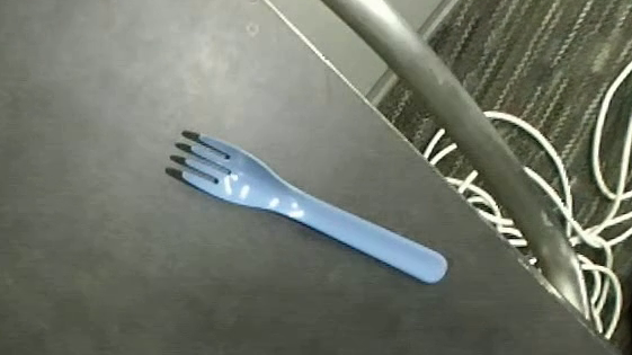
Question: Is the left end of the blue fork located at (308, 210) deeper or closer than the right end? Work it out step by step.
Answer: Ends: left (175, 145); right (444, 275)
Axis, right to left (right, down, forward): (-0.81, -0.41, -0.42)
Result: closer

